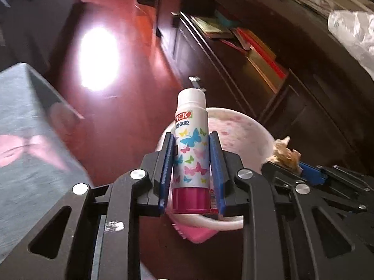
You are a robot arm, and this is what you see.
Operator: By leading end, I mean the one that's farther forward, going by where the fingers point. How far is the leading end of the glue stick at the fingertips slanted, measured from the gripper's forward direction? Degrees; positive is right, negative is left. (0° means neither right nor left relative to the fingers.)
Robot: 2
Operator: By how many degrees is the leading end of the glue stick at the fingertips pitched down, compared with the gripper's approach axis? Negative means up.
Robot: -36
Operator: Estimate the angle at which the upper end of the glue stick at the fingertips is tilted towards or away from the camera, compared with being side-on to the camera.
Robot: away from the camera by 23 degrees
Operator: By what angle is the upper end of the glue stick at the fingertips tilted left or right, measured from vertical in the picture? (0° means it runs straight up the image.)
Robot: right by 1 degree
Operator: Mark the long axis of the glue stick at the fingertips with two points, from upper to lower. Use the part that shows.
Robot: (193, 88) and (190, 213)
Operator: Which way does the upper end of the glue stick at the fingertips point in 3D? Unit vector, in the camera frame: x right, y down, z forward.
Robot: x=0.03, y=-0.91, z=0.40
